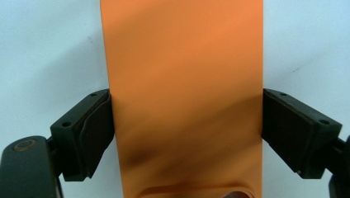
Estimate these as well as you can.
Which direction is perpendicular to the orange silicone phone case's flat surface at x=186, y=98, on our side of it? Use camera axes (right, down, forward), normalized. x=0.01, y=0.17, z=-0.99
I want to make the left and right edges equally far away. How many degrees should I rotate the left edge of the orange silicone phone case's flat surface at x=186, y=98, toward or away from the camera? Turn it away from the camera by 4°.
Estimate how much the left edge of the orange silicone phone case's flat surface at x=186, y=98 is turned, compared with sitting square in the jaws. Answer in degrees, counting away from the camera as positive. 0
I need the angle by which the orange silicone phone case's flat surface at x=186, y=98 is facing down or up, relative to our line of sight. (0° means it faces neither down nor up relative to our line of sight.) Down by 9°.
